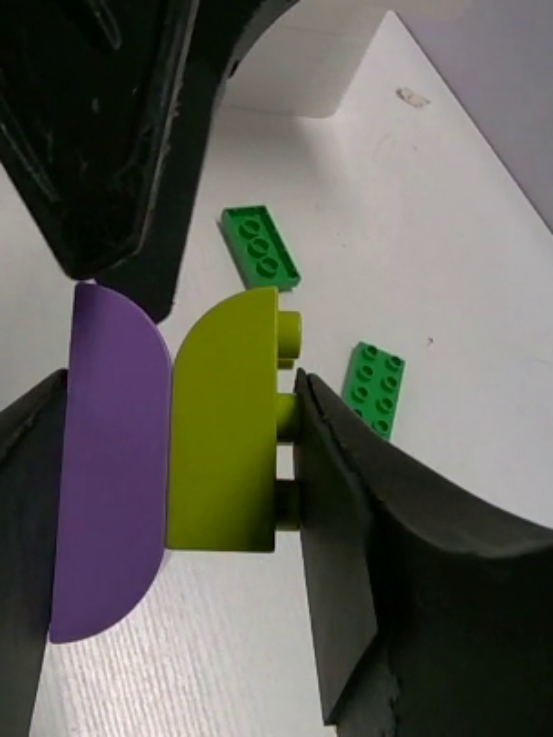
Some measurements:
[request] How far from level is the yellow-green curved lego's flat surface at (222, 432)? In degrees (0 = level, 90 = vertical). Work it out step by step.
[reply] Normal (right, down, forward): x=0.07, y=-0.13, z=-0.99
Up: x=0.33, y=-0.50, z=-0.80
Result: 28 degrees.
